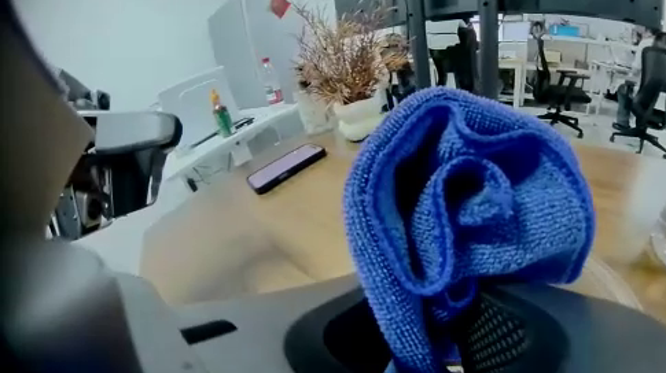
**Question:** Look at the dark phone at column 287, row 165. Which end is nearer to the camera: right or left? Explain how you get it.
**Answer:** Ends: right column 322, row 146; left column 251, row 187
Axis, left to right (right, down, forward): [0.77, -0.54, 0.33]
Result: the left end

